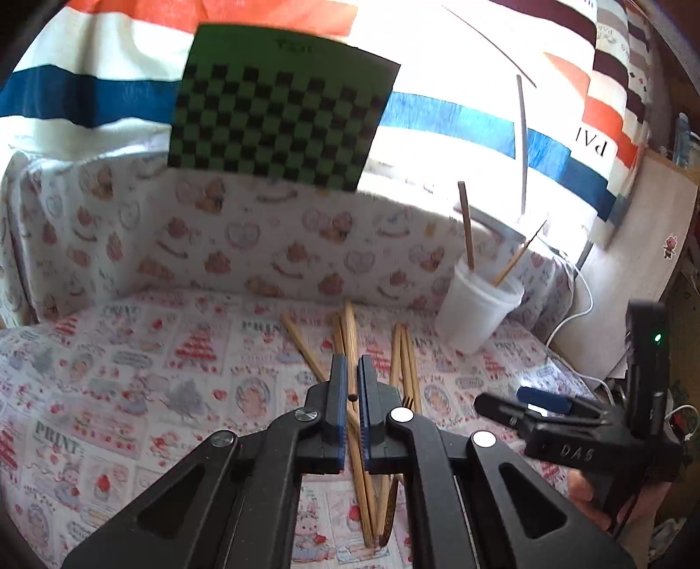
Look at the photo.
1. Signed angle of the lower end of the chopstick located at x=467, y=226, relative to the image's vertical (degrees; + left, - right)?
-7
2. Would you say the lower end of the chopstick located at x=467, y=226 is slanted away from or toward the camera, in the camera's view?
Away
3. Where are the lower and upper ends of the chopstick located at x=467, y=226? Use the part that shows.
x=471, y=271 and x=460, y=181
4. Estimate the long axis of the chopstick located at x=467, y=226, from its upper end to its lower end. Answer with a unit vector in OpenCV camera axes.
[0.37, 0.65, 0.66]
